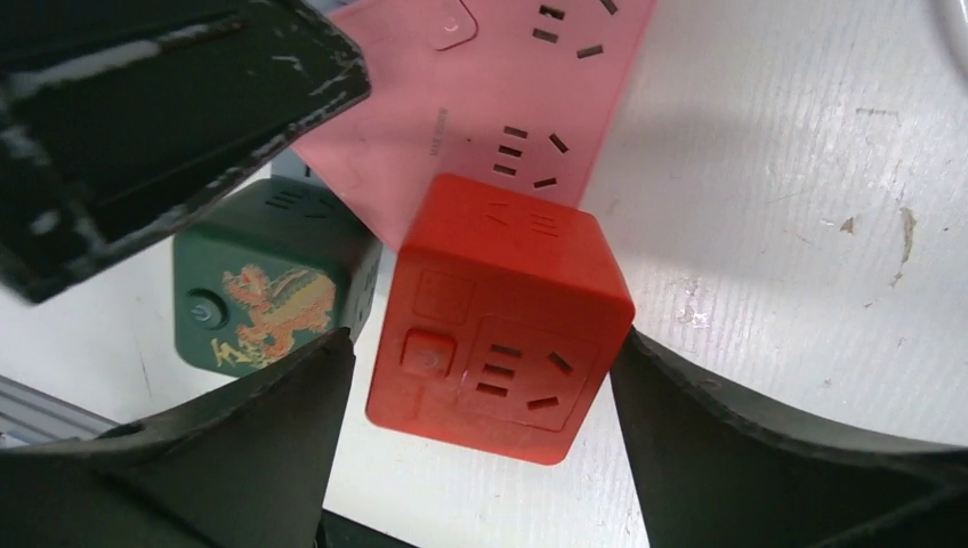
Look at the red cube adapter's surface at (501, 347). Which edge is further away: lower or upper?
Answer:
the lower edge
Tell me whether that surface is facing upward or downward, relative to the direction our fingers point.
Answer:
up
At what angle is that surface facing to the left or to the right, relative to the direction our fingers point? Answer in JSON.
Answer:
{"direction": "left", "degrees": 1}
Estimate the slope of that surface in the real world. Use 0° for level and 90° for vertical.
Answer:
20 deg
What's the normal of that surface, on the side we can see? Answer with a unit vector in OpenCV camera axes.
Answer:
[-0.02, 0.41, -0.91]
